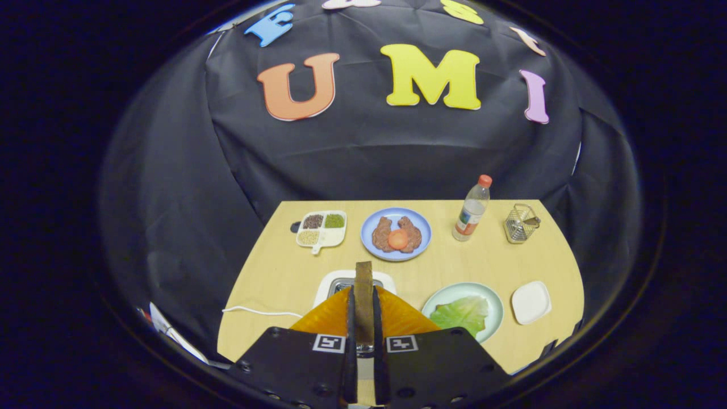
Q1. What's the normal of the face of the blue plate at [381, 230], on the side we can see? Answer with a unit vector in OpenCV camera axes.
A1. x=-0.09, y=-0.74, z=-0.67

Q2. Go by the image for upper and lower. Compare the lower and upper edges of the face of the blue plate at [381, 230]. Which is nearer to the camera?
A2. lower

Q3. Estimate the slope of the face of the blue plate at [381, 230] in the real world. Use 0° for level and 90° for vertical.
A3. 4°

